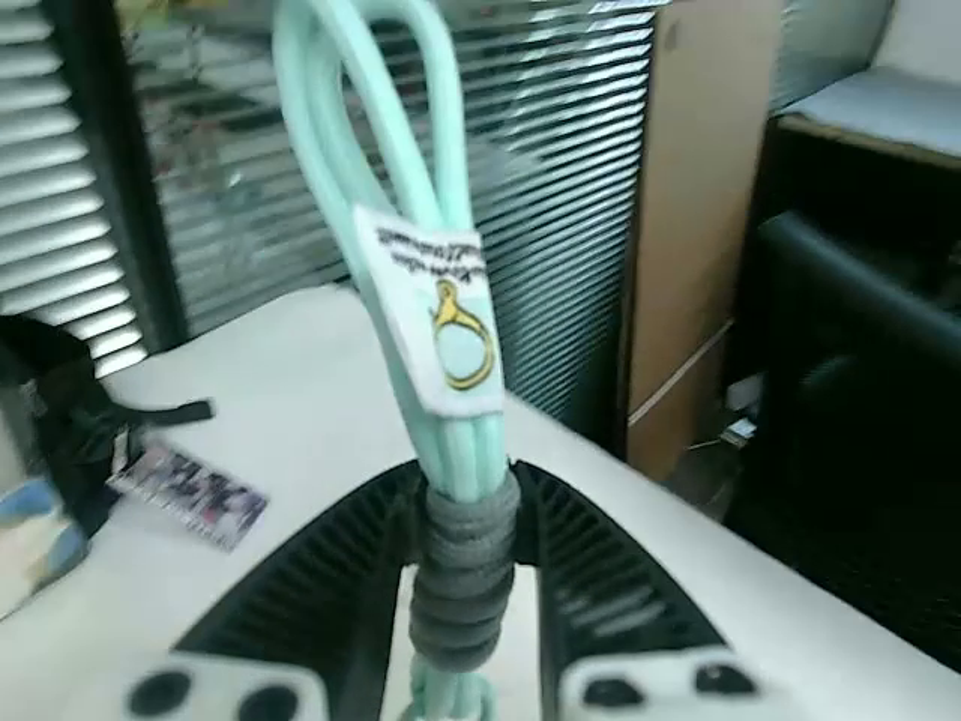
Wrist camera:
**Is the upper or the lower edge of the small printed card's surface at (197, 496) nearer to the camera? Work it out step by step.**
Normal (right, down, forward): [0.39, -0.62, -0.68]
Result: lower

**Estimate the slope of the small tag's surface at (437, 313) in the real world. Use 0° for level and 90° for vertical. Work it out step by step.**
Normal (right, down, forward): [0.47, -0.03, -0.88]
Up: [0.04, -0.78, -0.62]
Result: 54 degrees

